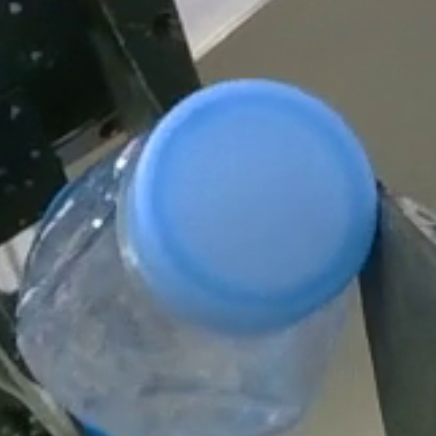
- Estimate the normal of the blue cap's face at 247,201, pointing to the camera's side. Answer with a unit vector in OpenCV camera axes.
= [0.02, -0.14, -0.99]
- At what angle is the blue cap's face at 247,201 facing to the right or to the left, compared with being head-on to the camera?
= To the right by 3 deg
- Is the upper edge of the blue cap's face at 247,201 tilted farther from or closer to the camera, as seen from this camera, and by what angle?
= Farther from the camera by 9 deg
